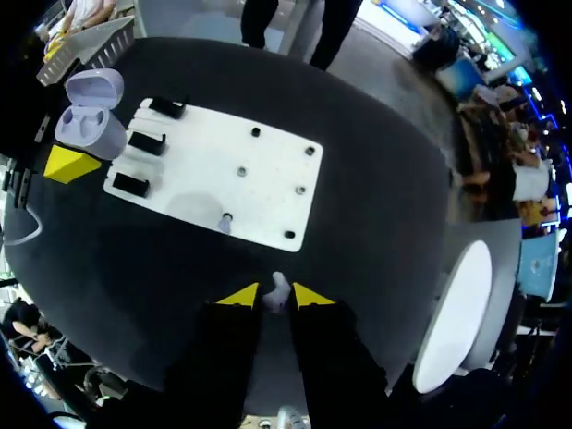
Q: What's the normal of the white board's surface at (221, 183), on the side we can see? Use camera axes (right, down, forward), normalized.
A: (0.24, -0.08, -0.97)
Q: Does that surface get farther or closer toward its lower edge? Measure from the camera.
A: closer
